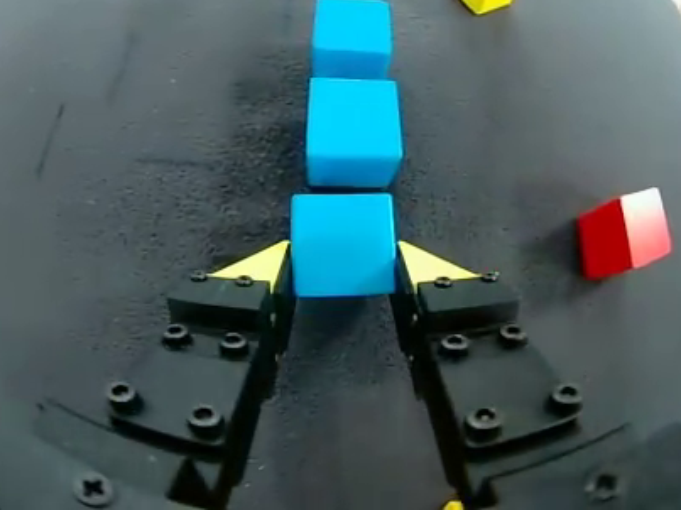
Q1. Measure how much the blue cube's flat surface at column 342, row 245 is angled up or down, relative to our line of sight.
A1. up by 8 degrees

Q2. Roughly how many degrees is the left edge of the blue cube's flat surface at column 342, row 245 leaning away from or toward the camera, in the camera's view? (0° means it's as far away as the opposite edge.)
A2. toward the camera by 3 degrees

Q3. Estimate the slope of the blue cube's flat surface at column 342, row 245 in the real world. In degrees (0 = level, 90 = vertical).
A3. 0 degrees

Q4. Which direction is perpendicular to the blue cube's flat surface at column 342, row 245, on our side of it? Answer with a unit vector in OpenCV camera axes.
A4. [0.05, -0.12, -0.99]

